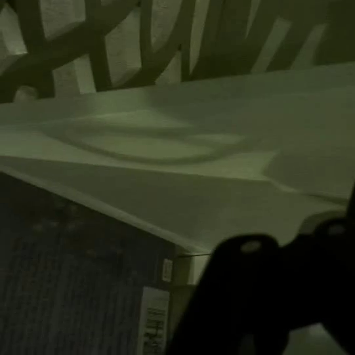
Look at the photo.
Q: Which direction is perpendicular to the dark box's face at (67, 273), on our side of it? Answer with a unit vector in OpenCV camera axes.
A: (0.84, -0.17, -0.51)
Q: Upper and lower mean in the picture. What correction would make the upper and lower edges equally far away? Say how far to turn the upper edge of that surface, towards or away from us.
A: Turn it towards us by 9 deg
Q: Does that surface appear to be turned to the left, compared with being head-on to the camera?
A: No
